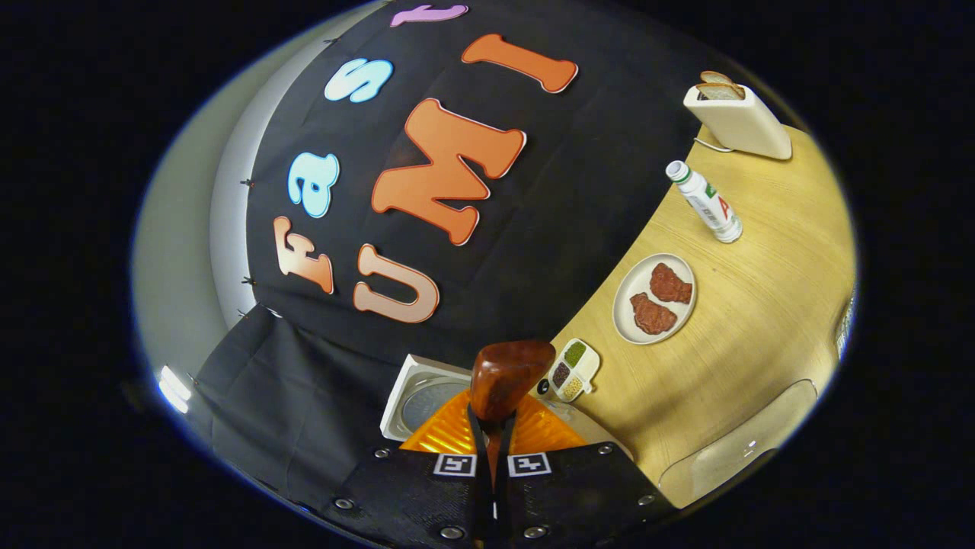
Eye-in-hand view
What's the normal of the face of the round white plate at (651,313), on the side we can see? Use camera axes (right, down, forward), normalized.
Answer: [-0.89, -0.41, -0.21]
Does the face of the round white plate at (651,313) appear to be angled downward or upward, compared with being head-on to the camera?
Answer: Upward
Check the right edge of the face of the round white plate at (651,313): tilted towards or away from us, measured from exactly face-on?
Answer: Towards us
